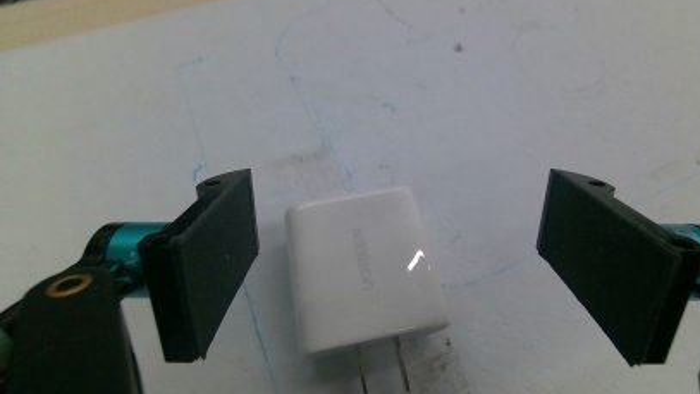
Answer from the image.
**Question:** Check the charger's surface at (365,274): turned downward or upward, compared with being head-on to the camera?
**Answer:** upward

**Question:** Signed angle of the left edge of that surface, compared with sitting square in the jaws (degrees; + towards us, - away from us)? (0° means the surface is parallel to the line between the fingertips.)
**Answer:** 2

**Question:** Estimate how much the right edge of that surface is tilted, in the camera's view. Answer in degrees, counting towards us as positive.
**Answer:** -2

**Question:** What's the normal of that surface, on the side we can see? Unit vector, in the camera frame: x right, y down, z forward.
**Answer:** x=0.00, y=-0.46, z=-0.89

